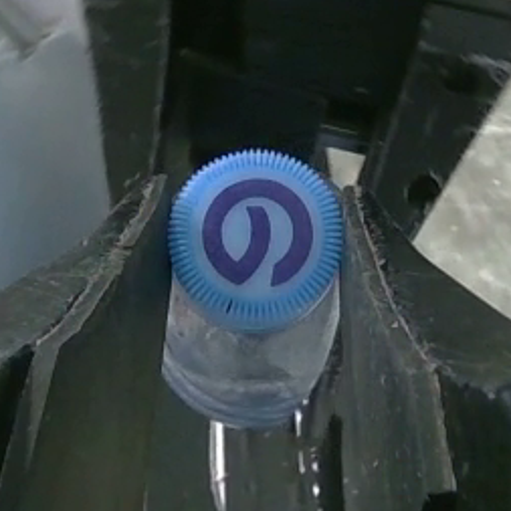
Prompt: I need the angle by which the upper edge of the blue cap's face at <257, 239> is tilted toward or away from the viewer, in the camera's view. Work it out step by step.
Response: Normal (right, down, forward): (-0.02, -0.12, -0.99)
Result: 8 degrees away from the viewer.

